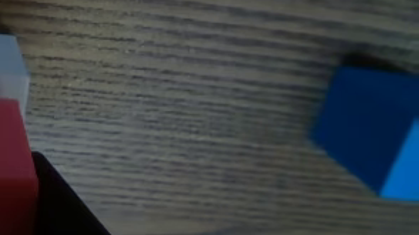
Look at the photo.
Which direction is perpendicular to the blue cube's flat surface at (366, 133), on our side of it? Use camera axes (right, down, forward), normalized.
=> (-0.84, -0.07, -0.54)
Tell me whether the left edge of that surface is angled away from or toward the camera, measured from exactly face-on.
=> Away
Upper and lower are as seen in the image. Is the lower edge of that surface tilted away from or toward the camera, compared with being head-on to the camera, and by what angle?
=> 4 degrees toward
